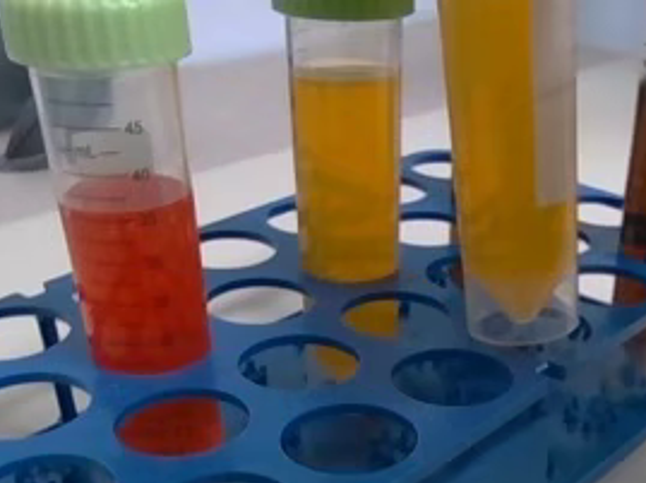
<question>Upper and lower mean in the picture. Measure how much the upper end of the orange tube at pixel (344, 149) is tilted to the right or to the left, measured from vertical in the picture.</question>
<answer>3 degrees left</answer>
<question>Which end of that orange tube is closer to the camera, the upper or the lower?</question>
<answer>Upper</answer>
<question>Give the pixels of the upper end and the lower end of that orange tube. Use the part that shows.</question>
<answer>(336, 0) and (352, 282)</answer>
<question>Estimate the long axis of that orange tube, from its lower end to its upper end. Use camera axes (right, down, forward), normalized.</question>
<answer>x=-0.06, y=-0.94, z=-0.33</answer>
